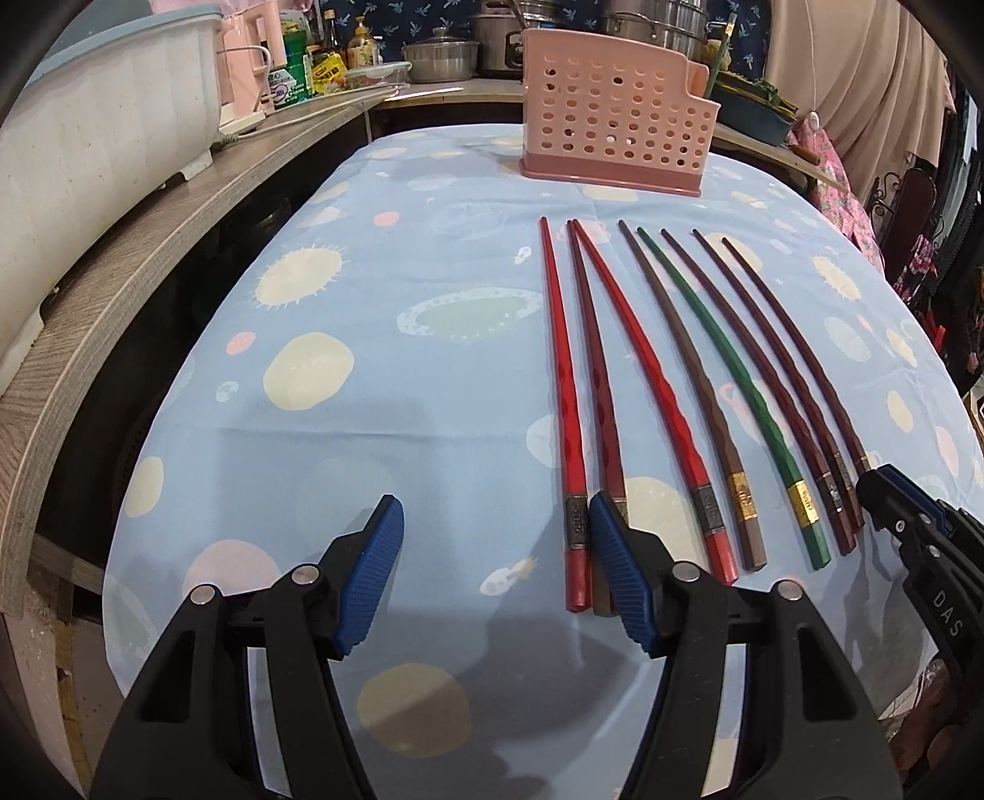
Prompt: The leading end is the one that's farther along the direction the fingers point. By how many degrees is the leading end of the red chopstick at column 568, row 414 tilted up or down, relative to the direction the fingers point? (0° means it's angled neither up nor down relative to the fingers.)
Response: Up by 39°.

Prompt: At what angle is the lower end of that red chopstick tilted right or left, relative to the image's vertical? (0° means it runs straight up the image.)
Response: Right by 5°.

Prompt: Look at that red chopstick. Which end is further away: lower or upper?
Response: Upper.

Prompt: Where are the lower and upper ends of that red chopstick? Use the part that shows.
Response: column 580, row 612 and column 542, row 217

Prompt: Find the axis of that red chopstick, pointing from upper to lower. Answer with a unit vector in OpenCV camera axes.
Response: [-0.03, 0.81, -0.59]

